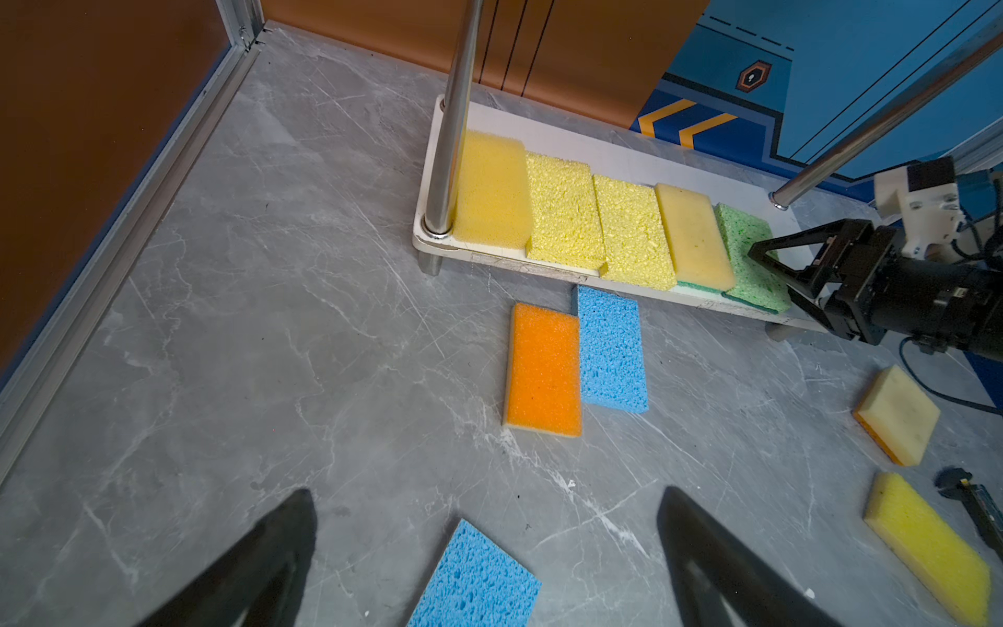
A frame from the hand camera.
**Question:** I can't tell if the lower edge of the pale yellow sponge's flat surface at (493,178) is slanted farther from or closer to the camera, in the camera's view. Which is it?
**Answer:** closer to the camera

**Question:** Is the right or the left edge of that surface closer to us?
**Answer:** the left edge

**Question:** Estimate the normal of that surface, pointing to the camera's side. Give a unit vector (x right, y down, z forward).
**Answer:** [0.30, -0.43, -0.85]

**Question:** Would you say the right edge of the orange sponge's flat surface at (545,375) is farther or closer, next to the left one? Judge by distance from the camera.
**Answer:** farther

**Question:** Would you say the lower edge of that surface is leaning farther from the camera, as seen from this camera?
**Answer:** nope

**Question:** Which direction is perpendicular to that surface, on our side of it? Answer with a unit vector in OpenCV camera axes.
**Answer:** [0.28, -0.44, -0.85]

